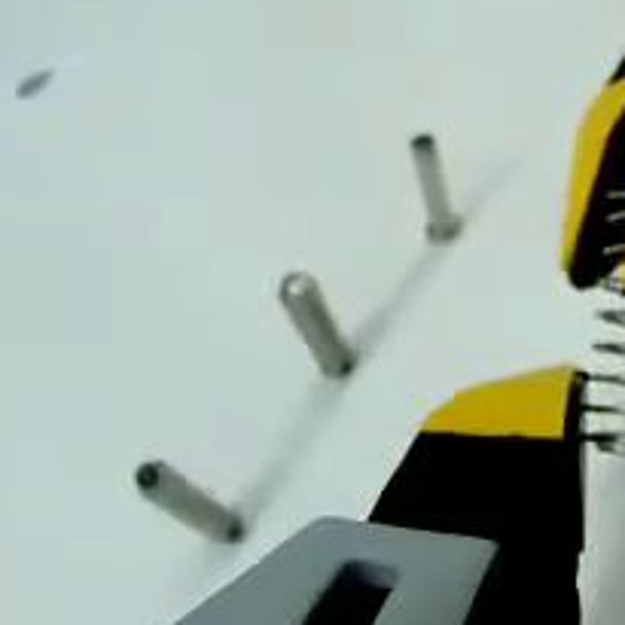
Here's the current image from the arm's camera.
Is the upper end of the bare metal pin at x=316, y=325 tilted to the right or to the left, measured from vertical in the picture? to the left
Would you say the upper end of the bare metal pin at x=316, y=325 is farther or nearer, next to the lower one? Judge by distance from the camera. nearer
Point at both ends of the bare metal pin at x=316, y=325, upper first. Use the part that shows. x=290, y=273 and x=344, y=375
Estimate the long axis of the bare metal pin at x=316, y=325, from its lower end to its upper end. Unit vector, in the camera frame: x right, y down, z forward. [-0.28, -0.57, -0.77]
